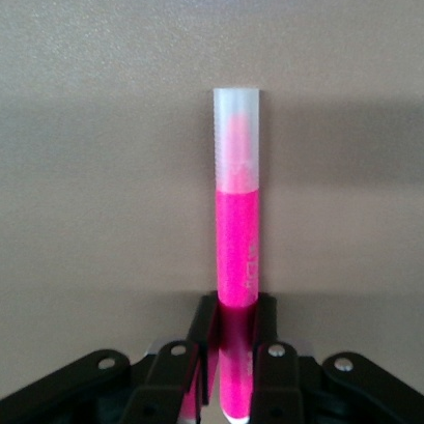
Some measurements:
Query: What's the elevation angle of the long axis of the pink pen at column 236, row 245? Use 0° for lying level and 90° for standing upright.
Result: 3°
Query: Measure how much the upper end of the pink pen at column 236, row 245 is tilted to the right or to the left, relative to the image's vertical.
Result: Right by 1°
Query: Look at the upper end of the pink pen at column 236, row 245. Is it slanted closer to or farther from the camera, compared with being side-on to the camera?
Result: Closer
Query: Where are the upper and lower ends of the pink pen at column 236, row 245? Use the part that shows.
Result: column 238, row 88 and column 234, row 423
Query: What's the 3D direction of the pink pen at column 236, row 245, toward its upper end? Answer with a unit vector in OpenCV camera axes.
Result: x=-0.01, y=-0.96, z=-0.27
